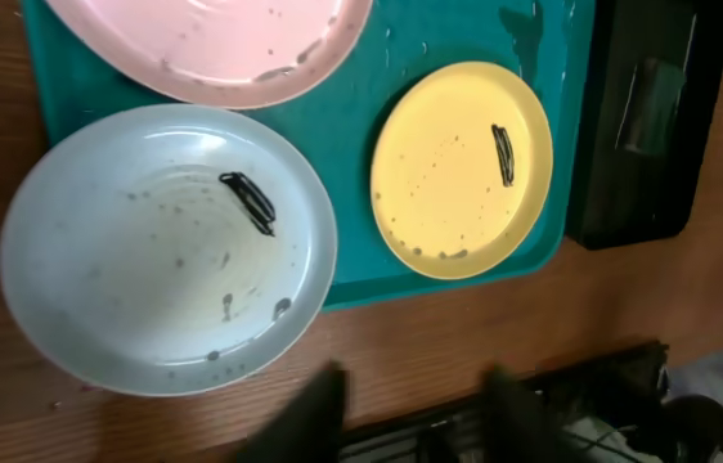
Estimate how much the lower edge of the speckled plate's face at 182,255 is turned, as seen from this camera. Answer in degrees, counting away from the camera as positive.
13

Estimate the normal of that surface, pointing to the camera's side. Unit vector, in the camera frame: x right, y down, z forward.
[0.45, 0.18, -0.88]

